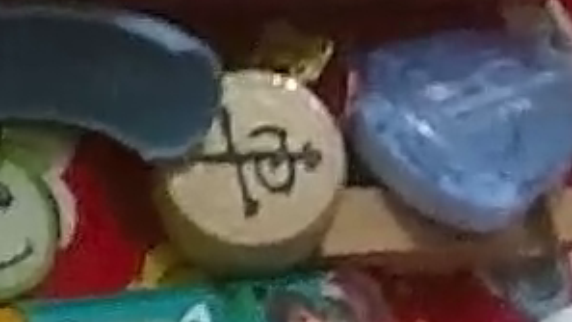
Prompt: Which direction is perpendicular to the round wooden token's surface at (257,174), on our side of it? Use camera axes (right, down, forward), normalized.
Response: x=0.17, y=-0.41, z=-0.90

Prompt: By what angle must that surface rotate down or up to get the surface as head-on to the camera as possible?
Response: Turn it down by 24 deg.

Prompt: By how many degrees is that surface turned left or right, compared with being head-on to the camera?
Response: Right by 9 deg.

